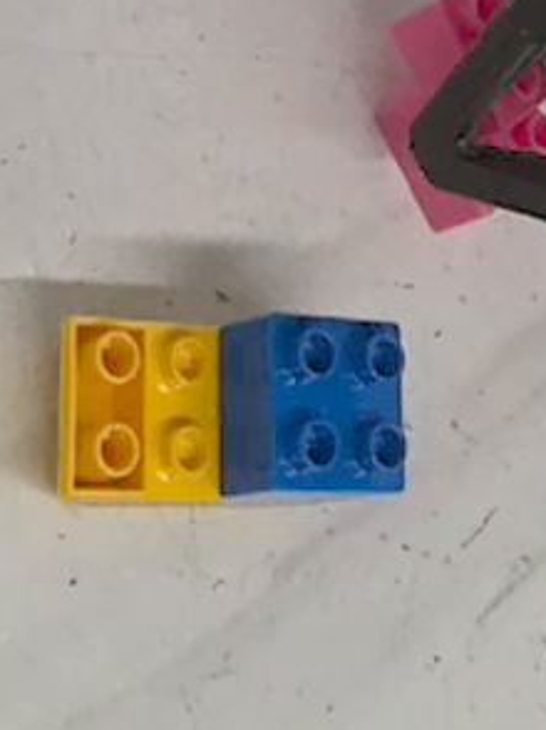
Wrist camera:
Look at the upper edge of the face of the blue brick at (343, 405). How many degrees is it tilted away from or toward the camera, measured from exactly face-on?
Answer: Away by 5 degrees.
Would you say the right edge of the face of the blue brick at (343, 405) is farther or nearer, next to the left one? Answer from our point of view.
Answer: Farther.
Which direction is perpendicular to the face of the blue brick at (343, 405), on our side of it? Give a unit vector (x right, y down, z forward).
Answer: [0.55, -0.09, -0.83]
